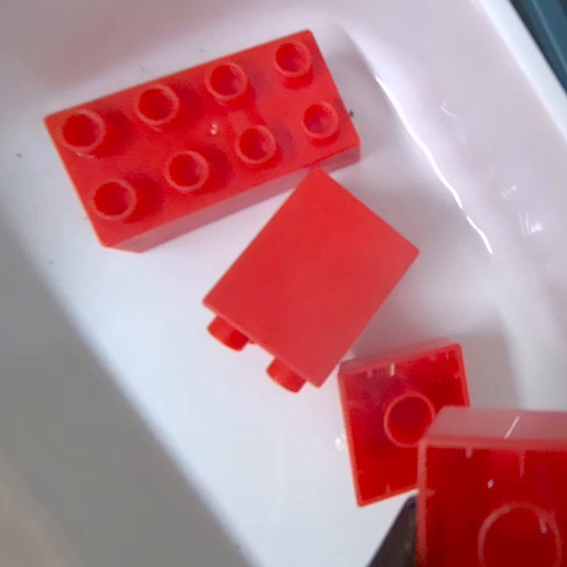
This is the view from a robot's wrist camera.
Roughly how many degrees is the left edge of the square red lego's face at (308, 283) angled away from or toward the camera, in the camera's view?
away from the camera by 6 degrees

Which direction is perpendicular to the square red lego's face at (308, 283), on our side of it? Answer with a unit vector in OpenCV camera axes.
x=-0.14, y=-0.01, z=-0.99

